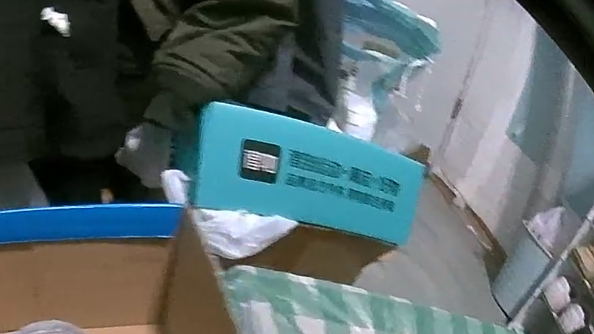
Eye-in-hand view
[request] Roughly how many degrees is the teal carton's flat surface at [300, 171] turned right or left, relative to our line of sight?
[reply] Right by 28 deg
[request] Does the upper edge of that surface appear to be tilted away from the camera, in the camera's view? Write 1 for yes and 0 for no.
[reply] 0
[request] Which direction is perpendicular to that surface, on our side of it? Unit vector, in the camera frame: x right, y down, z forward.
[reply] [0.46, 0.20, -0.87]
